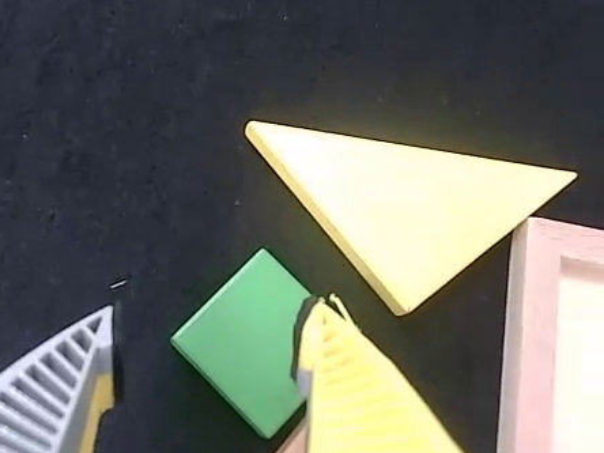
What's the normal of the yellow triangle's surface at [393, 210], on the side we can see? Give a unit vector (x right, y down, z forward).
[0.25, -0.30, -0.92]
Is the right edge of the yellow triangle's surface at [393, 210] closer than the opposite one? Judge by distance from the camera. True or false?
false
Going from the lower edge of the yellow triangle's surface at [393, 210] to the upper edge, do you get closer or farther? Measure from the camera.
farther
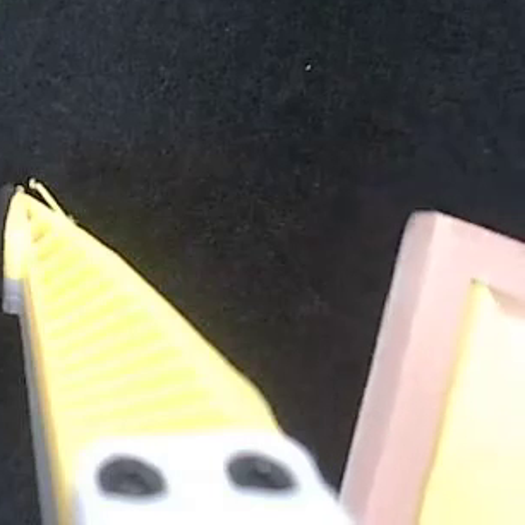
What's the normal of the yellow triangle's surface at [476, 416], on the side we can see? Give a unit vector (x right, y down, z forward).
[0.36, 0.04, -0.93]
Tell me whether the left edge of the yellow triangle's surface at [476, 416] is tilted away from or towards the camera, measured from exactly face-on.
towards the camera
